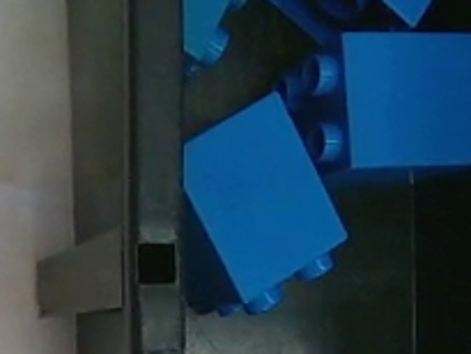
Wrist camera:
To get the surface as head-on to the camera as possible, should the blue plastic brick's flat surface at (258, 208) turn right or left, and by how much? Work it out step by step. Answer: Normal (right, down, forward): x=0.42, y=-0.15, z=-0.90
Result: Turn it left by 26 deg.
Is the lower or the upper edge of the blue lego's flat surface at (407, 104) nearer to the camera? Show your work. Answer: Normal (right, down, forward): x=0.40, y=-0.17, z=-0.90
Result: The lower edge.
